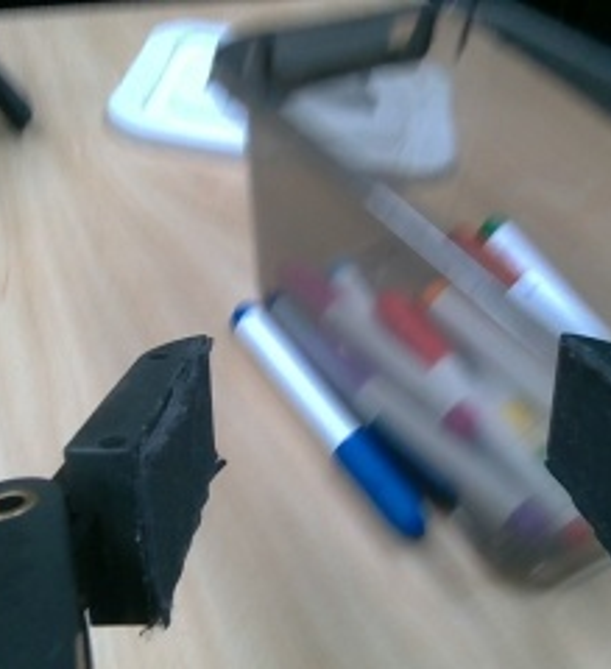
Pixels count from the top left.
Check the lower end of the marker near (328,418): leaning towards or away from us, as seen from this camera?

Towards us

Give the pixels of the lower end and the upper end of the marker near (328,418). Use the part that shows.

(424,532) and (236,308)

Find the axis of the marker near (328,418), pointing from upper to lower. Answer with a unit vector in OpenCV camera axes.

(0.57, 0.63, -0.53)

